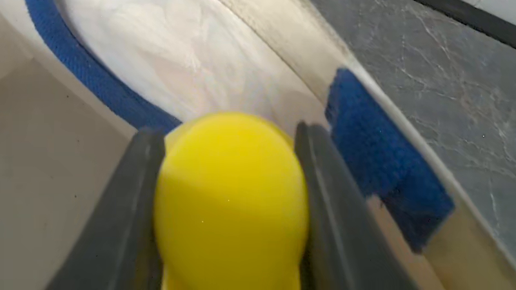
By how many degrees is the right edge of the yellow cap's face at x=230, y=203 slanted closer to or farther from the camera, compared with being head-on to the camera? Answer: farther by 2 degrees
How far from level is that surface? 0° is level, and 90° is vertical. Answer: 2 degrees
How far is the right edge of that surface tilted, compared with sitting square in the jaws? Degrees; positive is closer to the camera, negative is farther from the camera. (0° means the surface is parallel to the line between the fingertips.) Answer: -2
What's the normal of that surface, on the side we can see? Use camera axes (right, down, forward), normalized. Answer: x=0.09, y=-0.21, z=-0.97
